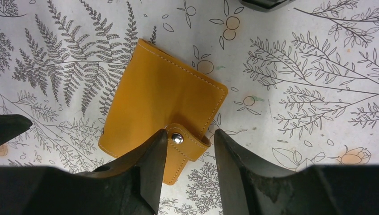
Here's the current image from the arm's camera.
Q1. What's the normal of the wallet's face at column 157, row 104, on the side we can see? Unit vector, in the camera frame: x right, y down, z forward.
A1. [-0.23, 0.23, -0.95]

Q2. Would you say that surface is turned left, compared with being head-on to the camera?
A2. yes

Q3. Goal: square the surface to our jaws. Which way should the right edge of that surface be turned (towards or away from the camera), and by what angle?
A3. turn it 12° away from the camera

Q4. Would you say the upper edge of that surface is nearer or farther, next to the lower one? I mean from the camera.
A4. nearer

